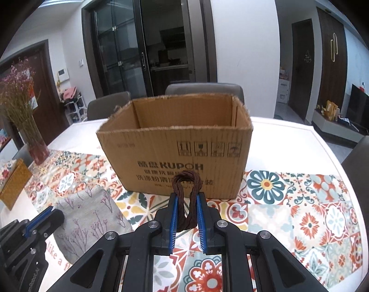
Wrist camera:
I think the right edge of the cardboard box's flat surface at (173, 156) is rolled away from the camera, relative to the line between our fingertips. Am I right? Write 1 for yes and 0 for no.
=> 0
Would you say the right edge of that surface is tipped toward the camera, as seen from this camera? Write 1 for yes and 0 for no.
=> 1
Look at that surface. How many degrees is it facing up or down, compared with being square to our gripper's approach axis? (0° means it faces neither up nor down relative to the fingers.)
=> Down by 28°
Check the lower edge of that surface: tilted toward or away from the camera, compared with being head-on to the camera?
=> Away from the camera
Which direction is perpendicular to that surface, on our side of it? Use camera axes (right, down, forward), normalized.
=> [-0.16, 0.60, -0.78]
